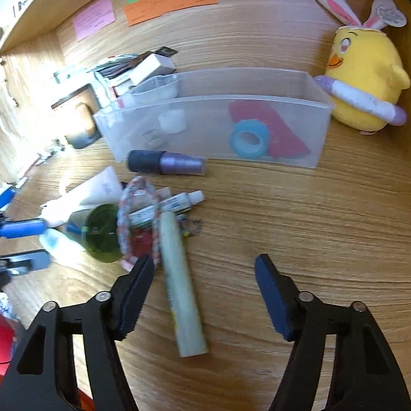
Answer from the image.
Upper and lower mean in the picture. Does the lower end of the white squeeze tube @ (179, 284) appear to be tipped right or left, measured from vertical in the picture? right
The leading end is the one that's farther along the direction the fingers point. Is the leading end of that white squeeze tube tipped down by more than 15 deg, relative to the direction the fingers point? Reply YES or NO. NO
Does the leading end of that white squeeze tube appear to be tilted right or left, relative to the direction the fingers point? left
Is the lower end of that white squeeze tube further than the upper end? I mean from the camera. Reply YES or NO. NO
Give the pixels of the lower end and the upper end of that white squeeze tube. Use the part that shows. (196, 355) and (166, 211)
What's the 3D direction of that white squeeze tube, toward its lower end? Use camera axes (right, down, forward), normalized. (0.25, 0.72, -0.65)
